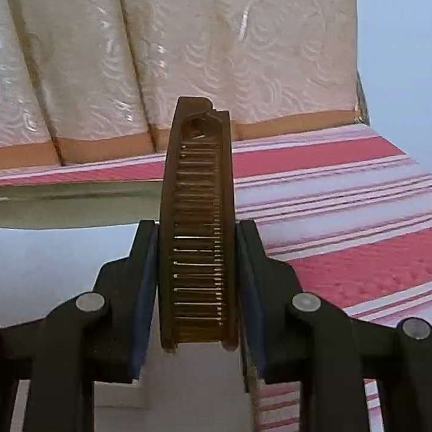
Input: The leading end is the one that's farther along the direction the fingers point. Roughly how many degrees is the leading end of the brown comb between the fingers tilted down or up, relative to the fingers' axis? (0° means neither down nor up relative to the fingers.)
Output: Up by 34 degrees.
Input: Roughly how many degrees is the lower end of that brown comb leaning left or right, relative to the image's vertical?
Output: 0 degrees.
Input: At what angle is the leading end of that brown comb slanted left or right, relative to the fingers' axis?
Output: Right by 1 degree.
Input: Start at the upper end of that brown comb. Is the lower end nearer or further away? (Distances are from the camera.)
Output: Nearer.
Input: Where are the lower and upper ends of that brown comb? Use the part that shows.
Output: [196, 351] and [198, 97]
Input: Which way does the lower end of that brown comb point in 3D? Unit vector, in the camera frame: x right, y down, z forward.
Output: [0.02, 0.88, -0.48]
